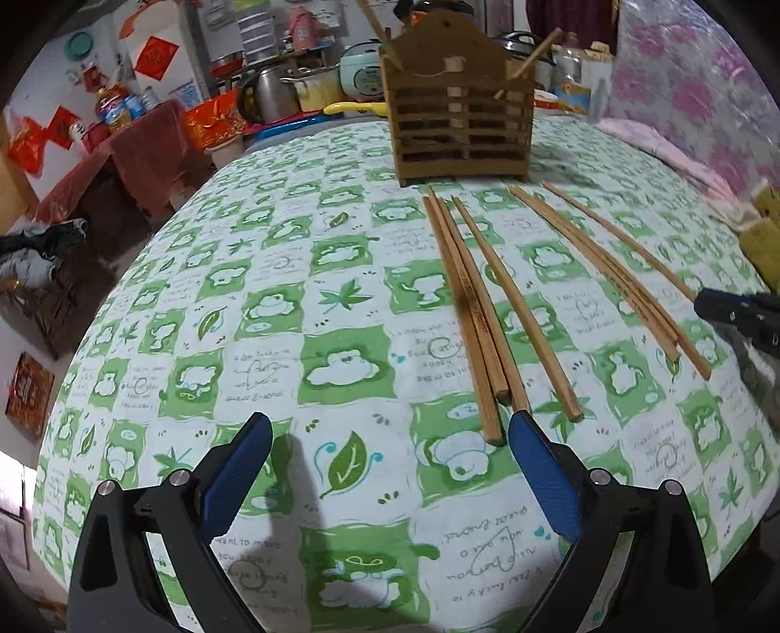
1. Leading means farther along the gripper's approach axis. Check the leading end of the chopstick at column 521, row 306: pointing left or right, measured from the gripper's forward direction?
Left
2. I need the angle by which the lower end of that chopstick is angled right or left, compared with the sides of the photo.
Right by 29 degrees
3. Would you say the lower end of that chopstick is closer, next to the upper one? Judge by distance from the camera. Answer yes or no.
Yes
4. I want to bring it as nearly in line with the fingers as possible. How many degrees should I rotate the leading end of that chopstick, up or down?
Turn it down by 34 degrees
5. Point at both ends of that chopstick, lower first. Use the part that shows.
column 576, row 422 and column 452, row 198
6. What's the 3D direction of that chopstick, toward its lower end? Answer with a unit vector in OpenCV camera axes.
[0.12, 0.72, -0.69]
